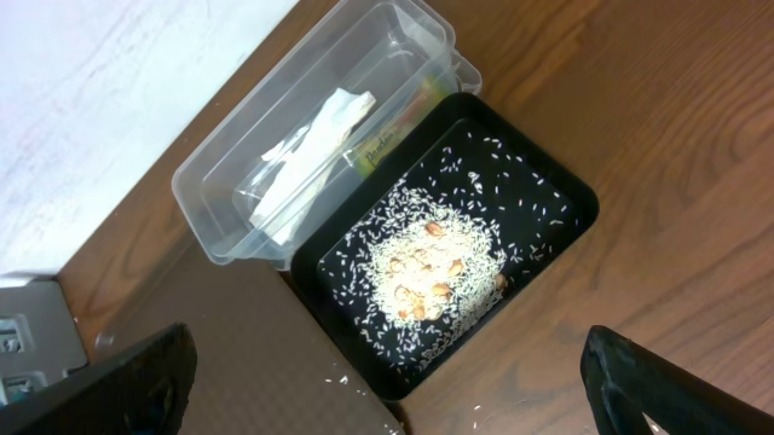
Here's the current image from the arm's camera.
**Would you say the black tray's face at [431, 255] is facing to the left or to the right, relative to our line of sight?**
Left.

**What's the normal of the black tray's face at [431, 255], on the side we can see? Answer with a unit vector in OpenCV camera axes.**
(-0.34, -0.19, -0.92)

